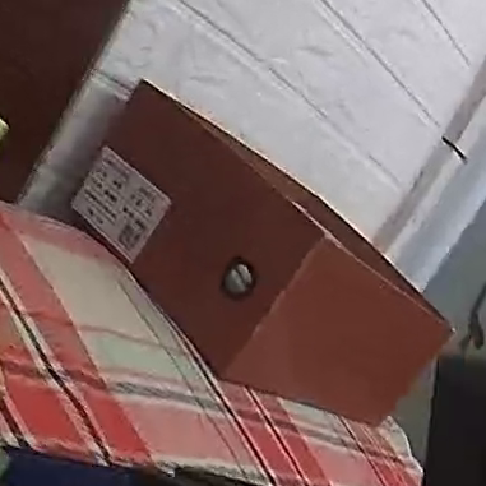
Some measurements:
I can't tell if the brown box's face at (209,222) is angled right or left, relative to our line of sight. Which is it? left
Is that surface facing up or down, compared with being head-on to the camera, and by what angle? up by 15 deg
